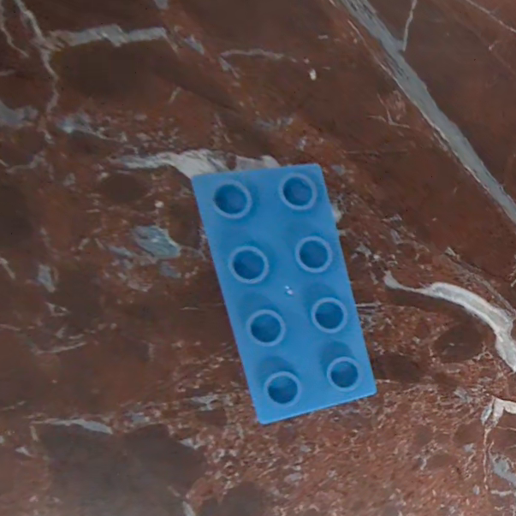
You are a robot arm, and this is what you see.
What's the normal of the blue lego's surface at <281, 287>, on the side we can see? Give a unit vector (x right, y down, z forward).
(-0.03, -0.12, -0.99)
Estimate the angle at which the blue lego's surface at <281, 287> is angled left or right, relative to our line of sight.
0°
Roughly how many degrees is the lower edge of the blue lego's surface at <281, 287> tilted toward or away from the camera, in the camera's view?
5° toward
